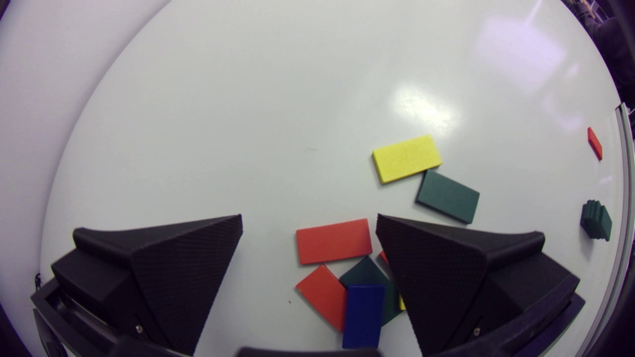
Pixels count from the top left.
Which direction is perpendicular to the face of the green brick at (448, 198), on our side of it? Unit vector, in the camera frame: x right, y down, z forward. (-0.11, -0.23, -0.97)
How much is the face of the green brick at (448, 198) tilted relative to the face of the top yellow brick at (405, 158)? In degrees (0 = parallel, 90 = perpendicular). 1°
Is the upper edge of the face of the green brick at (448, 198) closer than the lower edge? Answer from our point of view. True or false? False
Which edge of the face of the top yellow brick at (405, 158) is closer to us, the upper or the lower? The lower edge
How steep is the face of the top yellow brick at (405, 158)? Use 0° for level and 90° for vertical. 1°
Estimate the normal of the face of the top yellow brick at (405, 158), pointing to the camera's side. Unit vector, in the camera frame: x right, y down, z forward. (-0.12, -0.21, -0.97)
